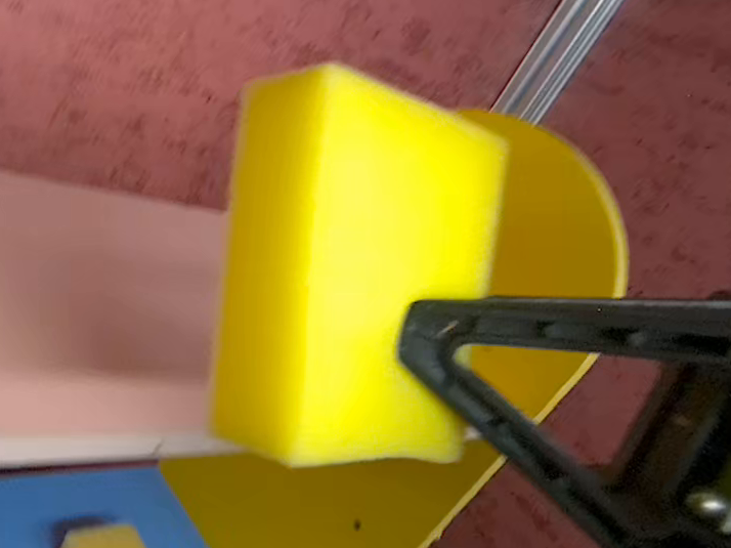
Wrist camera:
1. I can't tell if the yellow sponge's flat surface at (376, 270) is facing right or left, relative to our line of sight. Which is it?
right
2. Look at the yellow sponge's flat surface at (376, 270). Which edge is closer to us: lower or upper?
the upper edge
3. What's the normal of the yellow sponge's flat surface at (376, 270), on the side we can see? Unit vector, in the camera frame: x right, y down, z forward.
[0.82, 0.11, -0.57]
